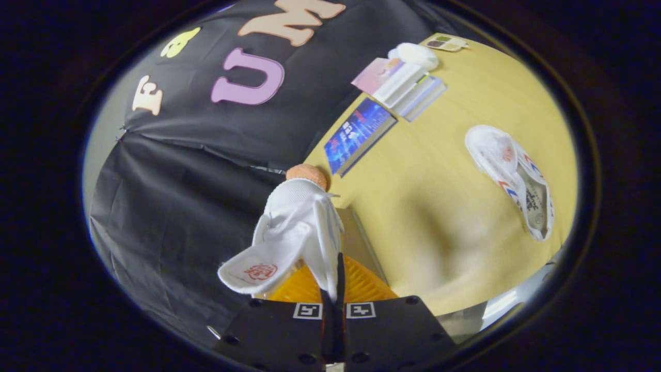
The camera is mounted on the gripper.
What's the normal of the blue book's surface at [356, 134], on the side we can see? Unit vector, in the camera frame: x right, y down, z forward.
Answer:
(-0.81, -0.23, -0.53)
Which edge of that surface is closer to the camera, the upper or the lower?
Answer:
Lower.
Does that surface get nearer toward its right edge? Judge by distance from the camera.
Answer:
Yes.
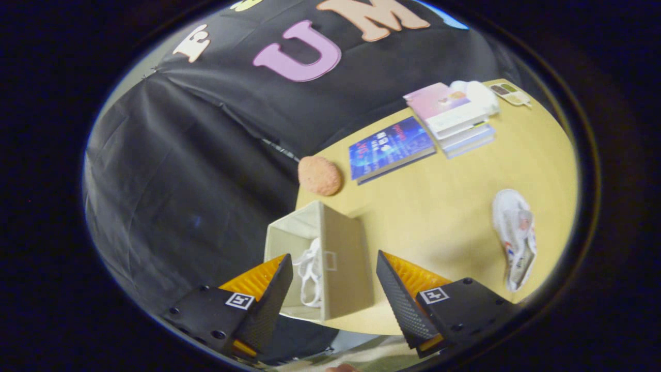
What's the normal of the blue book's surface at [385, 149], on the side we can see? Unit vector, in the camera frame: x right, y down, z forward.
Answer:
(-0.66, -0.45, -0.60)
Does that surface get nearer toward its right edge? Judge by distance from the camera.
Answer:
Yes.
